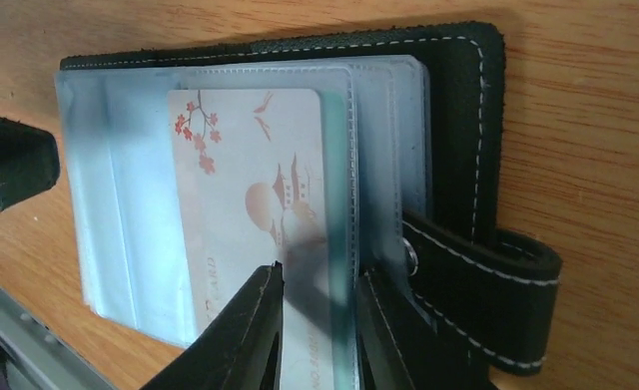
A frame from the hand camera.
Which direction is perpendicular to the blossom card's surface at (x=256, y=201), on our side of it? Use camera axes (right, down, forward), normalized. x=-0.53, y=0.27, z=-0.81
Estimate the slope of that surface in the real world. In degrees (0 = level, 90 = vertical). 2°
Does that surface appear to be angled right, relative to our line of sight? no
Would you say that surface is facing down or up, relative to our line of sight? down
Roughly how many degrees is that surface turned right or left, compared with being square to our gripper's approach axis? 32° left
